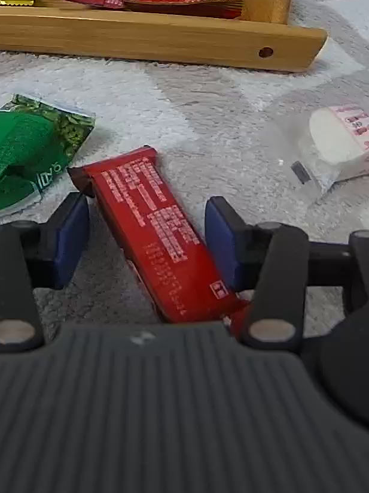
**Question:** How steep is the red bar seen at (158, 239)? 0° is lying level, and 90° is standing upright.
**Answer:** 2°

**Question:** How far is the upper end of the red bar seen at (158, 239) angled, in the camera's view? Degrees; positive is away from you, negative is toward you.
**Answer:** 25

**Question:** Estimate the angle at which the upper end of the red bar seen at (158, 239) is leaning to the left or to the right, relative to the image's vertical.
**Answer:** Left by 30°

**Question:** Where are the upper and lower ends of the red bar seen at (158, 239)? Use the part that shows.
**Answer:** (107, 148) and (210, 328)

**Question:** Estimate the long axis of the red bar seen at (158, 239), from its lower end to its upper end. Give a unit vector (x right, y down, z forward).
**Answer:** (-0.48, -0.80, 0.36)

